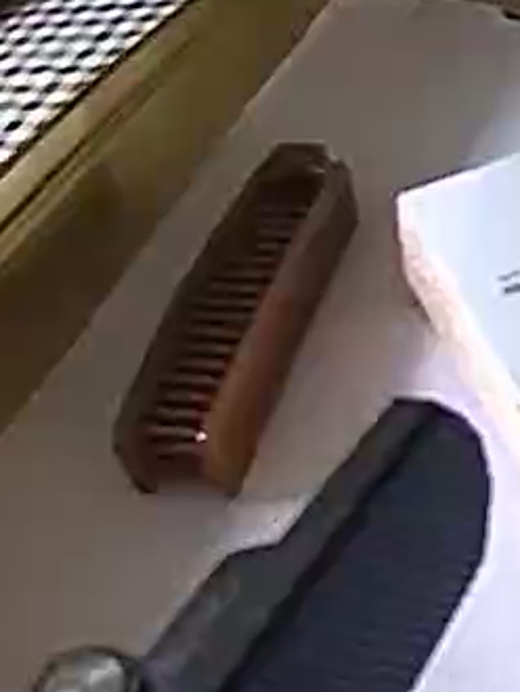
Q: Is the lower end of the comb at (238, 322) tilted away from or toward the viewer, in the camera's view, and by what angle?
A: toward the viewer by 44 degrees
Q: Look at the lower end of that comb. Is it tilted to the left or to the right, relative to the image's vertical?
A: to the left
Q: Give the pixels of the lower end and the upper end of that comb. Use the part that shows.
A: (161, 501) and (324, 147)
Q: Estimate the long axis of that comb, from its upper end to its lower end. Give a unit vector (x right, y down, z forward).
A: x=-0.32, y=0.67, z=-0.67
